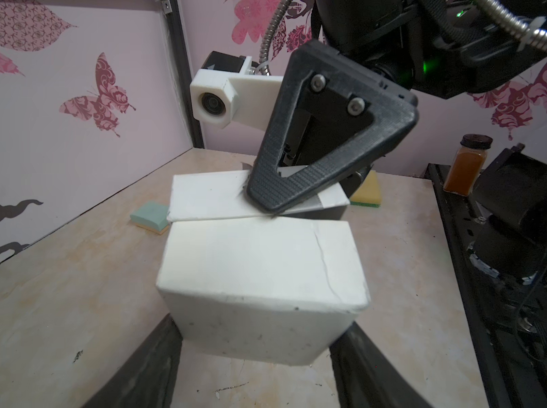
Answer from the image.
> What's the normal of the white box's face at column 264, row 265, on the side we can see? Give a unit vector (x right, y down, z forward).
(0.08, -0.67, -0.74)
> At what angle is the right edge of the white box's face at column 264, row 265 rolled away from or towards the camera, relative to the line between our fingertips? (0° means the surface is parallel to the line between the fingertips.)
Away by 1 degree
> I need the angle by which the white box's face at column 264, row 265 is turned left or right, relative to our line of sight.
Right by 4 degrees
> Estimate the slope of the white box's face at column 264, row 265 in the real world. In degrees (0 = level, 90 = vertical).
15 degrees
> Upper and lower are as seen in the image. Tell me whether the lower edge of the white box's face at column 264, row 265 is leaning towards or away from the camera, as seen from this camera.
Towards
